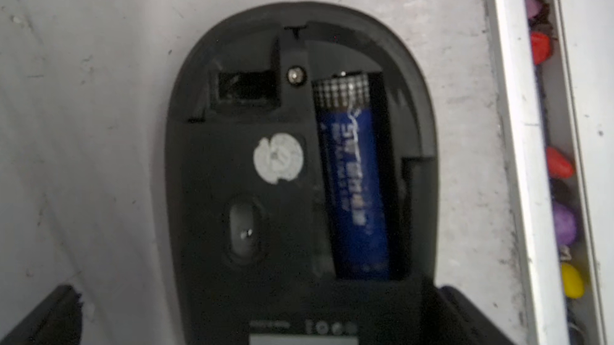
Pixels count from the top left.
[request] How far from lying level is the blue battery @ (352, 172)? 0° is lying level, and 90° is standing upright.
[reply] 2°.
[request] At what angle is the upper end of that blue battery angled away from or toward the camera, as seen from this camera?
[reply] 8° toward.
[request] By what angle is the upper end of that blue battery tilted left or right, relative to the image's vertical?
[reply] 6° left.
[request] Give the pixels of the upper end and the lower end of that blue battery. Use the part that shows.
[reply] (342, 75) and (363, 279)
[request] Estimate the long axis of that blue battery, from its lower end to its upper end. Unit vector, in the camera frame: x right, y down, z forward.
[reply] (-0.09, -0.99, -0.12)
